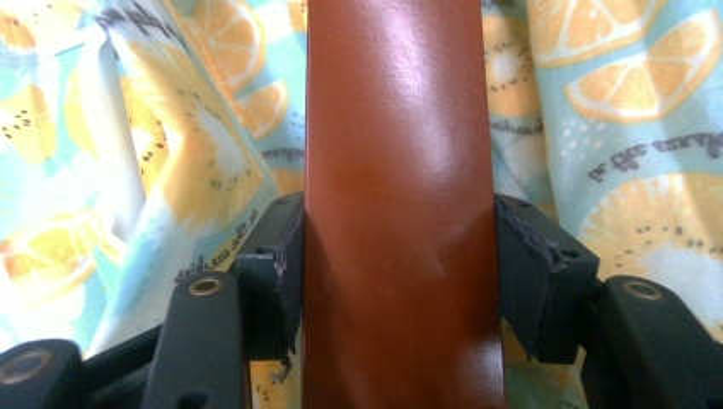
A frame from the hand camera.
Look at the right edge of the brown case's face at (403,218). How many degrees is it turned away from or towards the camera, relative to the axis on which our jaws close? 1° away from the camera
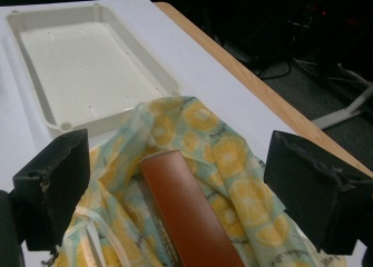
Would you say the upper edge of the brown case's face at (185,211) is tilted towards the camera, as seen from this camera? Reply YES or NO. NO
